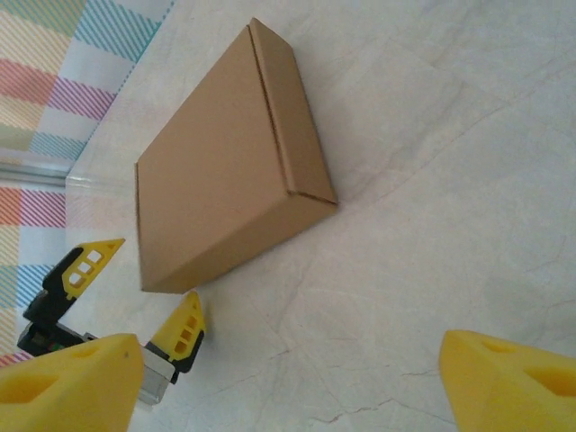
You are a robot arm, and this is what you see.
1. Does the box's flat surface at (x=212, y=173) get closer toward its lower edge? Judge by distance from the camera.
Yep
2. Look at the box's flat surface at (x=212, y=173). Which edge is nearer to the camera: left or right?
The right edge
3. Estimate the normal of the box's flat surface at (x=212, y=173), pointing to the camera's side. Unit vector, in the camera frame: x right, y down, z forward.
x=-0.70, y=-0.12, z=-0.70
